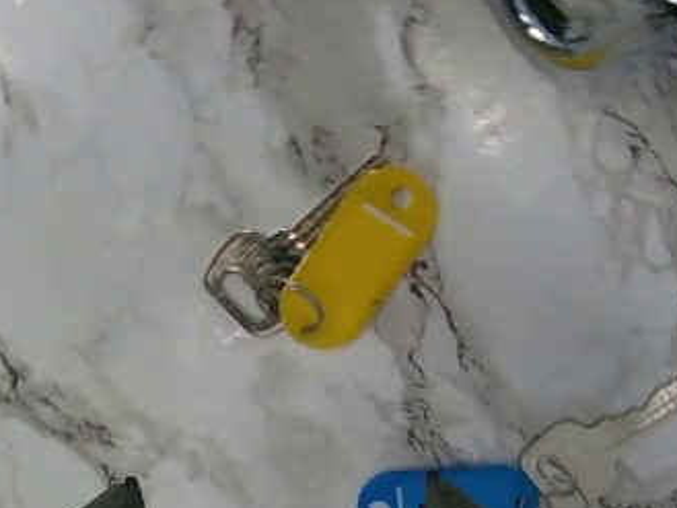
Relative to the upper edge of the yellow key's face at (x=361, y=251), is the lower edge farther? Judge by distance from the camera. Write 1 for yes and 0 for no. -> 1
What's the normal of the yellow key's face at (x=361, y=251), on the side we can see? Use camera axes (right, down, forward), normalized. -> [0.03, 0.21, -0.98]
